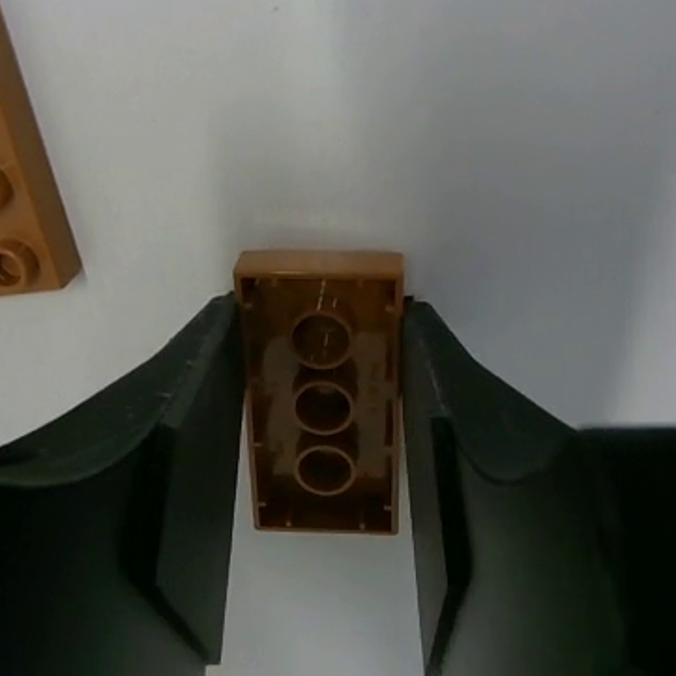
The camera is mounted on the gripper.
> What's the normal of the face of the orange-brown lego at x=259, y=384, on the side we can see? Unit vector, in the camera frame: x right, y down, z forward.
(-0.07, 0.50, -0.86)
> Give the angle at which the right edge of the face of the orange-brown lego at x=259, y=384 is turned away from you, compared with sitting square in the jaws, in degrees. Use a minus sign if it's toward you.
-3
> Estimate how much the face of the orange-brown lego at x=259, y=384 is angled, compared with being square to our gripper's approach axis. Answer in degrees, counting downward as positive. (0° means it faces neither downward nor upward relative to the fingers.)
-29
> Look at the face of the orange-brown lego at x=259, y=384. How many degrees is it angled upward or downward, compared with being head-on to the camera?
down by 34°
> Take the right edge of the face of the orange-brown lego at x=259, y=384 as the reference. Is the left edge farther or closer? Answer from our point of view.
farther
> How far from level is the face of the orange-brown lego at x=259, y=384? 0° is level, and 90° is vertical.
2°
